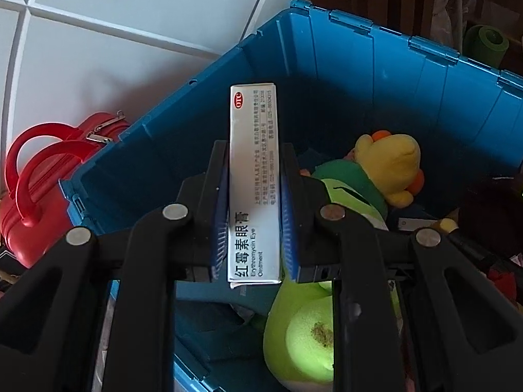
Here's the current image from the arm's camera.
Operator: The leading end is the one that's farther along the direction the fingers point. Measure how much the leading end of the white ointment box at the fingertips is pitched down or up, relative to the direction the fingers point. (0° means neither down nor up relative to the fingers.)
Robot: 39° up
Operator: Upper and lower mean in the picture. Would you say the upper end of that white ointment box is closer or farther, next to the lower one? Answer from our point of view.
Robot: Farther
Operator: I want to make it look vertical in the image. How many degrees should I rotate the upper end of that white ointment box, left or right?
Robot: 0°
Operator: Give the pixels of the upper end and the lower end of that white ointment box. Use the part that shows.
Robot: (254, 83) and (253, 287)
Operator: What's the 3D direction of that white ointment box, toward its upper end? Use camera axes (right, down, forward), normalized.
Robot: (0.00, -0.97, 0.22)
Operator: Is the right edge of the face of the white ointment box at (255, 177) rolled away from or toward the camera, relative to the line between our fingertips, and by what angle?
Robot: 7° toward the camera
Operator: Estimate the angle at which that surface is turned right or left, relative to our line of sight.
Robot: 6° left
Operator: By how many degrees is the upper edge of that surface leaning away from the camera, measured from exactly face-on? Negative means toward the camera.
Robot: 18
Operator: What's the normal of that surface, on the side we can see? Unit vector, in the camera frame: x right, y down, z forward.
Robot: (-0.08, -0.24, -0.97)
